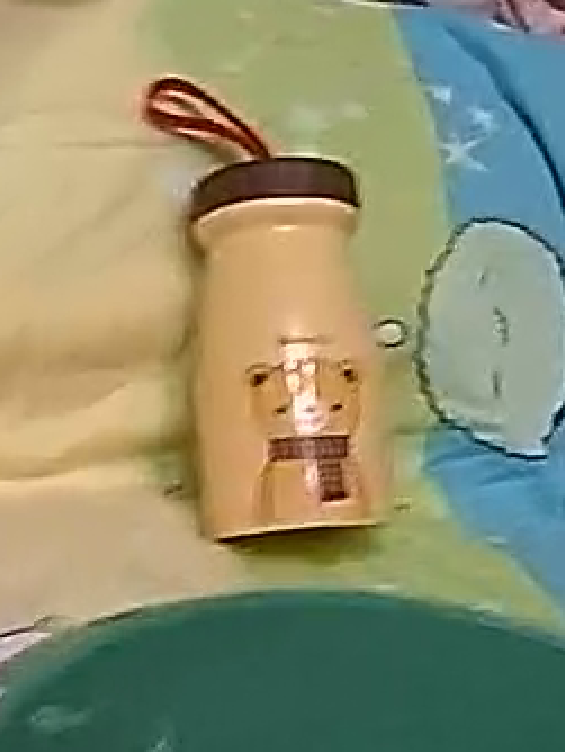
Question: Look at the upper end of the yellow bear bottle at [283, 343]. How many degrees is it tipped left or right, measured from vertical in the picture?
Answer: left by 6 deg

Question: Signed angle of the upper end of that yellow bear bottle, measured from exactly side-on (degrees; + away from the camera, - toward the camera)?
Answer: 17

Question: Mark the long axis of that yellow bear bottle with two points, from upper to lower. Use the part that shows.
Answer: [261, 149] and [305, 540]

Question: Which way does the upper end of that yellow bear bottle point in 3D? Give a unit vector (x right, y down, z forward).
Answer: (-0.11, -0.96, 0.26)

